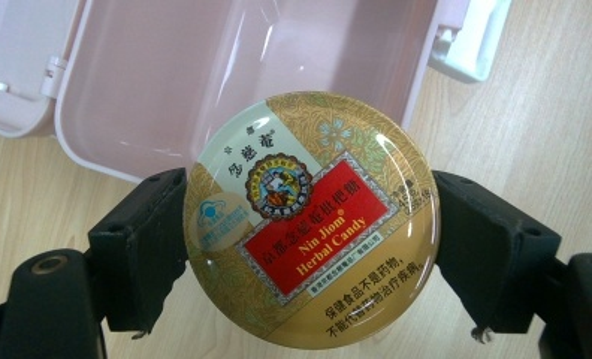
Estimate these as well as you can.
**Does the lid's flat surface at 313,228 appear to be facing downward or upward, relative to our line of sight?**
down

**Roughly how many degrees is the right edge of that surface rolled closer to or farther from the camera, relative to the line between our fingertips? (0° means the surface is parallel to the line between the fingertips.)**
closer by 6 deg

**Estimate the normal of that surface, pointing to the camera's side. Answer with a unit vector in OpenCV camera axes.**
[-0.04, 0.09, -1.00]

